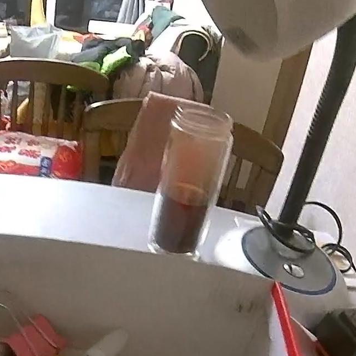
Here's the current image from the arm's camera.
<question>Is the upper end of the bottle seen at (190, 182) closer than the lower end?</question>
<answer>yes</answer>
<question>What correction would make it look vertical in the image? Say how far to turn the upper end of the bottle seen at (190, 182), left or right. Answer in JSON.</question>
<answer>{"turn": "left", "degrees": 16}</answer>
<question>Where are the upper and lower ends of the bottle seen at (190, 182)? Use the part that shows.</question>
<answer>(210, 108) and (169, 256)</answer>
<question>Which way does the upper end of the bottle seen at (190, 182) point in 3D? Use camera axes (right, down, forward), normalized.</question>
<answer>[0.24, -0.88, -0.41]</answer>
